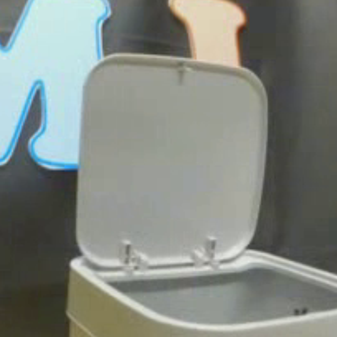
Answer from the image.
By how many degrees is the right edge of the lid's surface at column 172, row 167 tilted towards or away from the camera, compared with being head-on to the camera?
32° away
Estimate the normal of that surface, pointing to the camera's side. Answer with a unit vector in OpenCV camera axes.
x=0.52, y=0.05, z=-0.85
